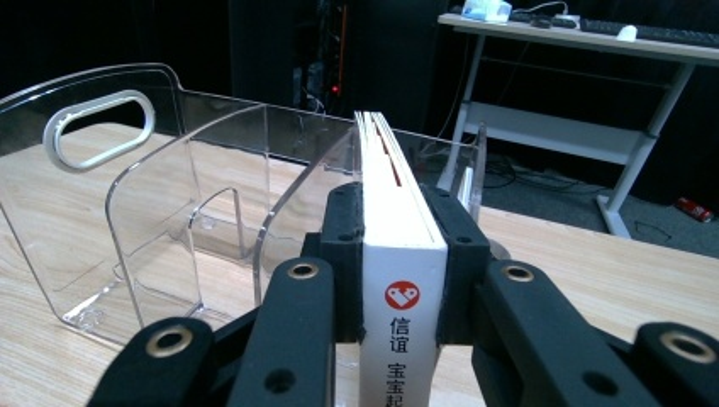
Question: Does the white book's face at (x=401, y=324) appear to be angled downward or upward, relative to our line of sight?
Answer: Down

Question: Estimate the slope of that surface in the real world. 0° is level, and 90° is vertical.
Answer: 79 degrees

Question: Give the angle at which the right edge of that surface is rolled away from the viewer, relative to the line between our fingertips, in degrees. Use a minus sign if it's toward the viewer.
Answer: 1

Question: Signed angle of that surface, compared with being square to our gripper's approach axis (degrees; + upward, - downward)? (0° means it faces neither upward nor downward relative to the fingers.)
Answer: -4

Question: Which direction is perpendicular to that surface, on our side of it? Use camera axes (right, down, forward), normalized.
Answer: x=0.02, y=0.38, z=-0.93

